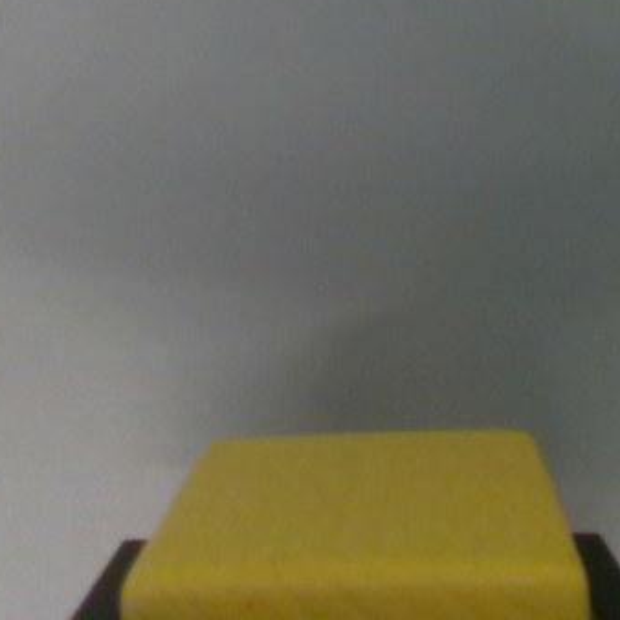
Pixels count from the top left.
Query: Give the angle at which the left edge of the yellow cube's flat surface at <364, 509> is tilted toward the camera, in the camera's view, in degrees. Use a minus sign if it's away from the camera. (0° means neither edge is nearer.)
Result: -5
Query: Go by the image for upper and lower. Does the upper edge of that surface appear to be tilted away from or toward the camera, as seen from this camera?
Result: away
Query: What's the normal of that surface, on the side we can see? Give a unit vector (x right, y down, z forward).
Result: (-0.05, -0.96, -0.29)
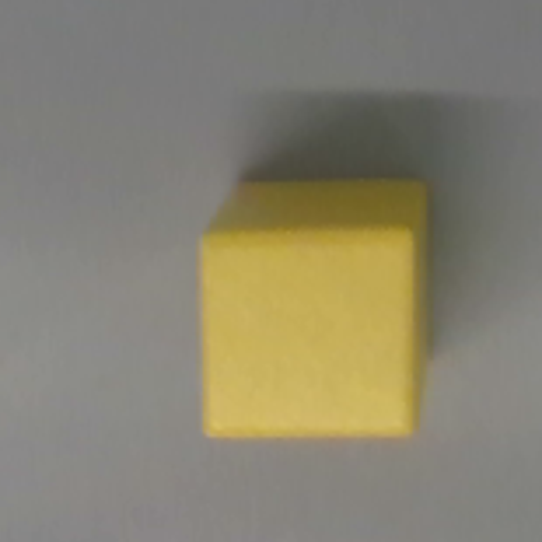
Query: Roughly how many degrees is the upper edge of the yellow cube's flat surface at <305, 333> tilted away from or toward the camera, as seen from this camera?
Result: 16 deg toward
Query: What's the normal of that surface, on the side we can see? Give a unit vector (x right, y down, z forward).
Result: (-0.11, 0.25, -0.96)
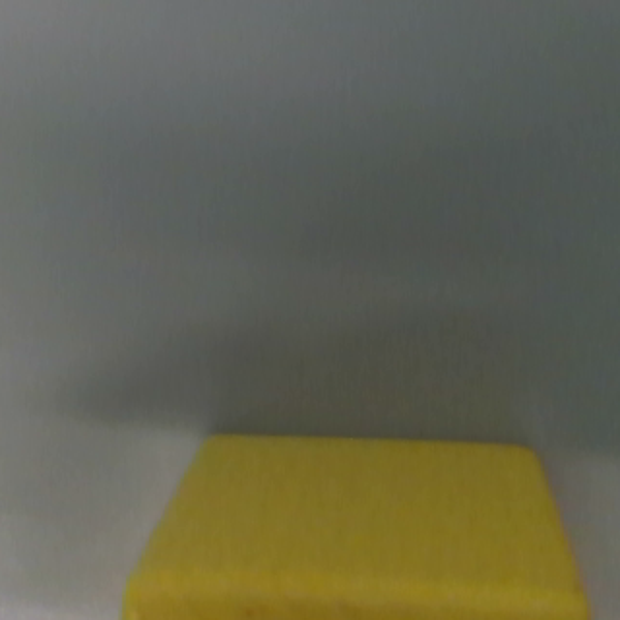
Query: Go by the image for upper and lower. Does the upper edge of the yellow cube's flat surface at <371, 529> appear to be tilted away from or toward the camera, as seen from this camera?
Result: away
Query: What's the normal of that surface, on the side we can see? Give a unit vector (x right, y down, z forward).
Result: (0.04, -0.98, -0.21)
